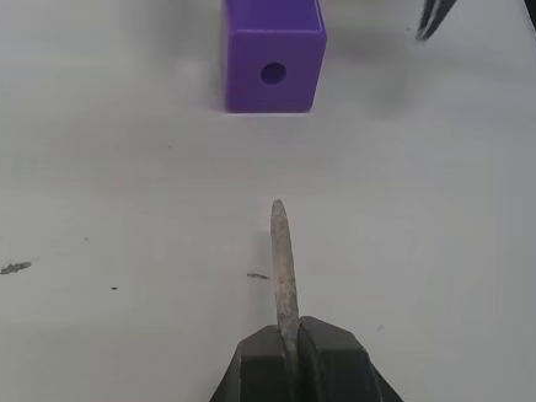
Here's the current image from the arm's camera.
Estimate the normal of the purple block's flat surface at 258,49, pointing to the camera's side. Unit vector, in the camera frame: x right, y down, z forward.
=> [0.10, 0.78, -0.61]
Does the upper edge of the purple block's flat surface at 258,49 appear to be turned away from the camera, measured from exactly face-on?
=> no
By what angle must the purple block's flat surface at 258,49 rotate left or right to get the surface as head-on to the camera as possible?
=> turn it 7° left
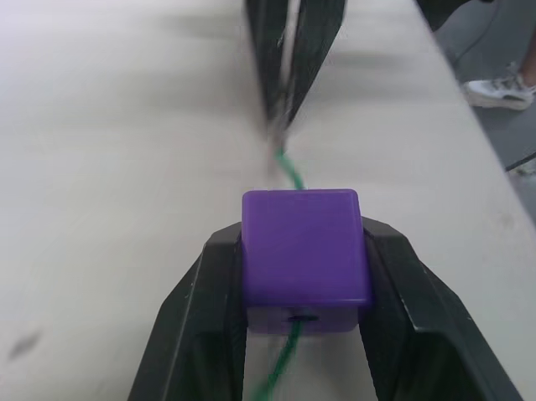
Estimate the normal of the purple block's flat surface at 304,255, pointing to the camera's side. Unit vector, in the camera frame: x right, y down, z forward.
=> [-0.05, -0.46, -0.89]
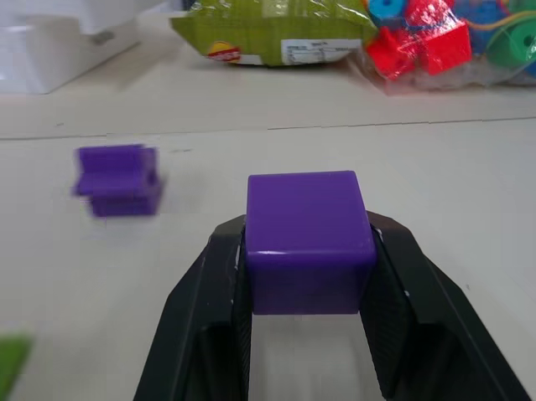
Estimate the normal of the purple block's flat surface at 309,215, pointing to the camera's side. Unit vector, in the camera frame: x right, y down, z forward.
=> [-0.04, -0.72, -0.69]
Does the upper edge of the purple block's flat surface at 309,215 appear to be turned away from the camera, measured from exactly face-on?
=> yes
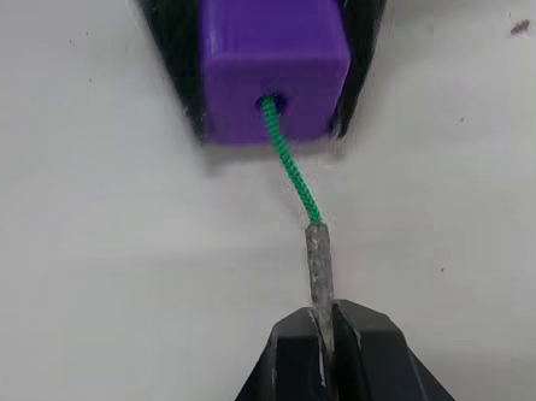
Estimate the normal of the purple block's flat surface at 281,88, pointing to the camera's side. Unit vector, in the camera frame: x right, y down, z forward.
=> [0.12, 0.84, -0.52]
